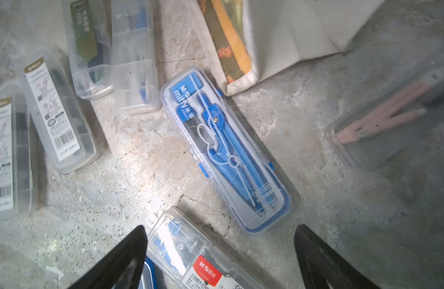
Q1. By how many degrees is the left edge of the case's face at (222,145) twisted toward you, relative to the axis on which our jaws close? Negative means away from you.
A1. -4

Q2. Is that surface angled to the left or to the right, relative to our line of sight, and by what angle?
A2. 2° left

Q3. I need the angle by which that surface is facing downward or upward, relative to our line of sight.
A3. 8° up

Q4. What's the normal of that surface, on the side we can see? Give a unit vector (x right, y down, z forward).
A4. (-0.04, -0.15, -0.99)

